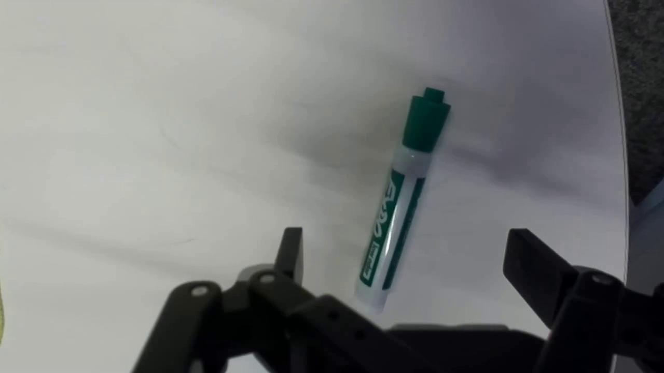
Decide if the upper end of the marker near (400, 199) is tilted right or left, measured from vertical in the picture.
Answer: right
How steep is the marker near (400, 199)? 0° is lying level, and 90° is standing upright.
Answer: 0 degrees
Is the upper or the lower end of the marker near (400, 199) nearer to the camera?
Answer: upper
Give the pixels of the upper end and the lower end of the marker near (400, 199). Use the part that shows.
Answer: (436, 89) and (365, 308)
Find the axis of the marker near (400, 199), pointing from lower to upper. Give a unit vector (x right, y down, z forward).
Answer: [0.23, -0.91, -0.33]
